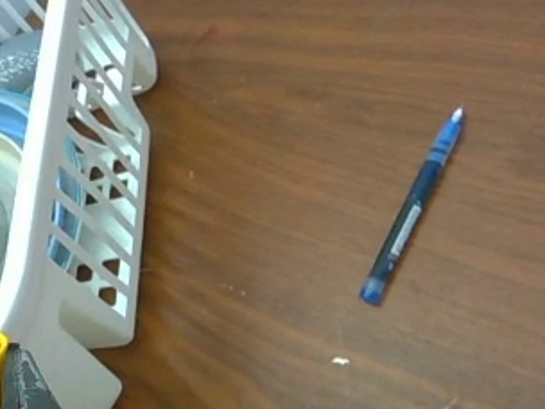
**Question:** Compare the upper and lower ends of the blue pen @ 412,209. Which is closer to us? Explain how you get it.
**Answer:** Ends: lower 366,302; upper 461,108
Axis, upper to lower (right, down, forward): x=-0.40, y=0.86, z=-0.32
Result: The lower end.

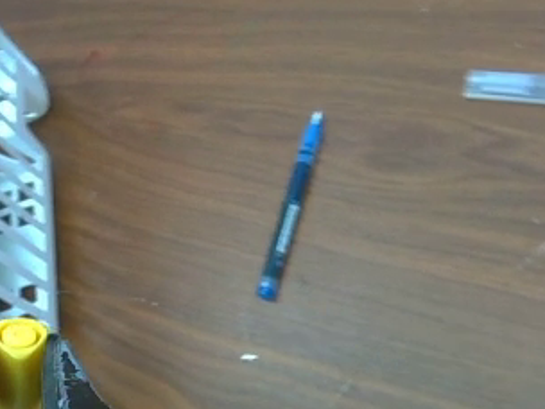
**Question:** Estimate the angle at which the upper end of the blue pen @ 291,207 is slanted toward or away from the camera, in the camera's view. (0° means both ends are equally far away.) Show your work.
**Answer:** Ends: upper 319,112; lower 264,299
Axis, lower to upper (right, down, forward): x=0.25, y=-0.91, z=0.33
Result: 20° away from the camera.

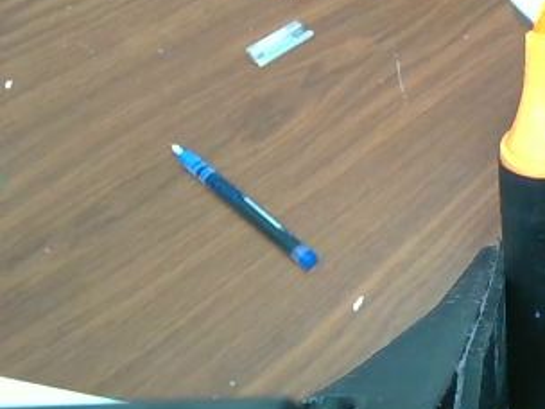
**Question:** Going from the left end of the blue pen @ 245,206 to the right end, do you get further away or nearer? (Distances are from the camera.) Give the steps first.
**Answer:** Ends: right 314,264; left 172,145
Axis, left to right (right, down, forward): x=0.65, y=0.58, z=-0.50
Result: Nearer.

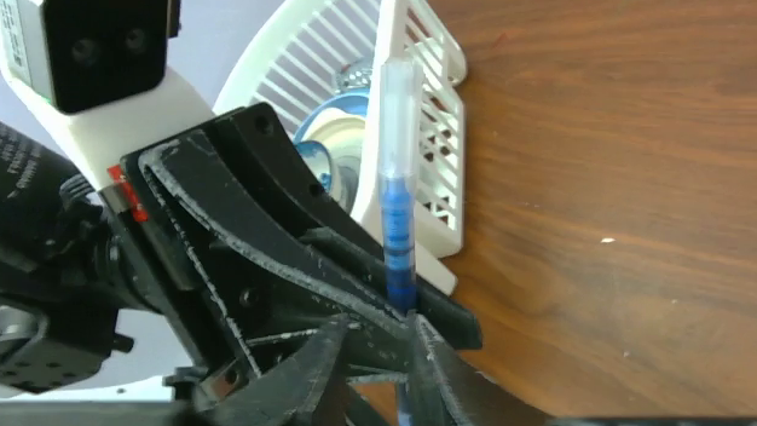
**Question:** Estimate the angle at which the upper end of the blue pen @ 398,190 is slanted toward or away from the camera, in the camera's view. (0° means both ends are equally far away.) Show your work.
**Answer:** Ends: upper 397,58; lower 399,314
Axis, lower to upper (right, down, forward): x=-0.03, y=-0.90, z=-0.44
Result: 25° toward the camera.

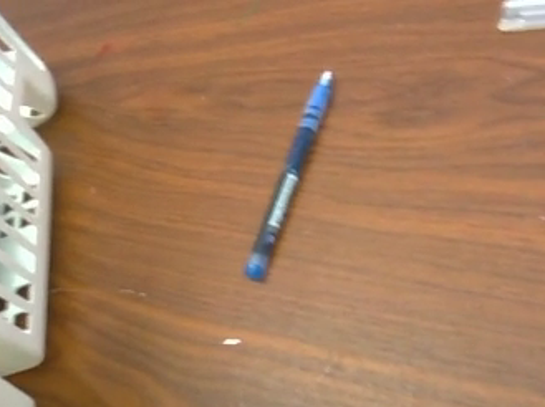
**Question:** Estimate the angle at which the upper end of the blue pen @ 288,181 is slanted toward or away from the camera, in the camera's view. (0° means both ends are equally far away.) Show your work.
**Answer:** Ends: upper 330,71; lower 251,278
Axis, lower to upper (right, down, forward): x=0.29, y=-0.86, z=0.41
Result: 27° away from the camera.

